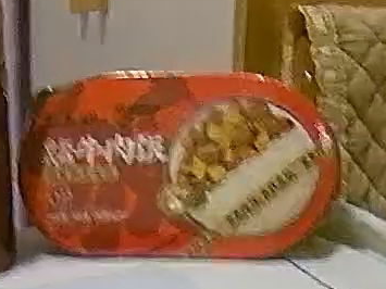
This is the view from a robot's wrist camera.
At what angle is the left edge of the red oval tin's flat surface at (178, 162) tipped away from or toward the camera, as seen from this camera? 6 degrees away.
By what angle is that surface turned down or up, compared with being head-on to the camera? 6 degrees up.
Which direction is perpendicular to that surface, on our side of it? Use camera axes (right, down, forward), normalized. x=-0.08, y=-0.13, z=-0.99
